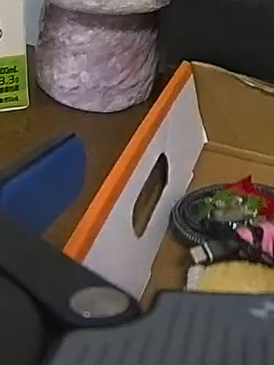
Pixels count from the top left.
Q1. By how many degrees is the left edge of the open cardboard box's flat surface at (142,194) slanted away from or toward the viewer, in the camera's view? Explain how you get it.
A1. Normal (right, down, forward): (0.92, 0.04, -0.38)
Result: 68° toward

